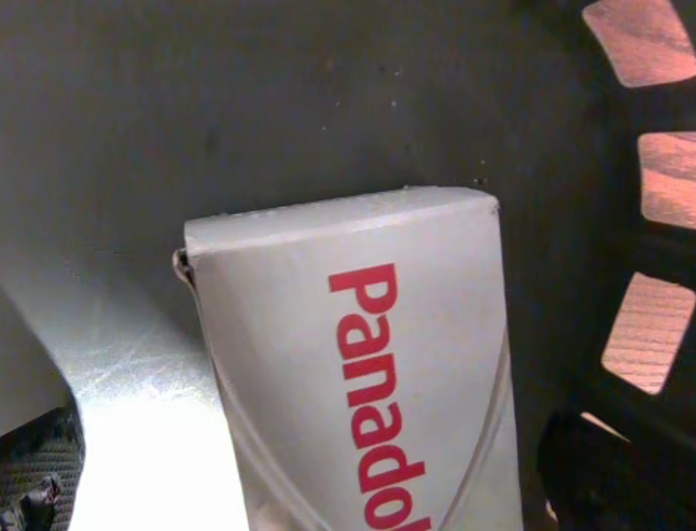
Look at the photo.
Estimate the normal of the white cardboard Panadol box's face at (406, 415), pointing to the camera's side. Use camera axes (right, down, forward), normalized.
[0.28, 0.12, -0.95]
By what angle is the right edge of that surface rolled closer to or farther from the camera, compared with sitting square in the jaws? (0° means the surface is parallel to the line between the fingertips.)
farther from the camera by 11°
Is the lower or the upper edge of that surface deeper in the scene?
the lower edge
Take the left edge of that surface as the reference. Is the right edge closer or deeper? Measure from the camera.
deeper
